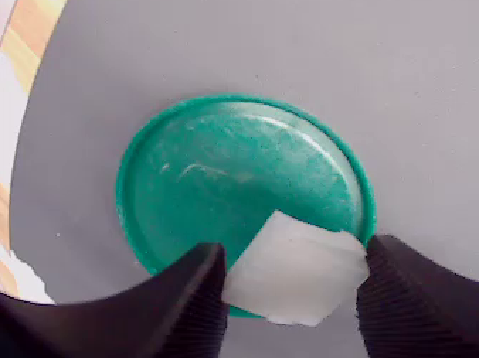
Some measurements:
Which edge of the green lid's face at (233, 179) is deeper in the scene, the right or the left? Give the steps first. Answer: Normal (right, down, forward): x=-0.16, y=0.23, z=-0.96
Result: left
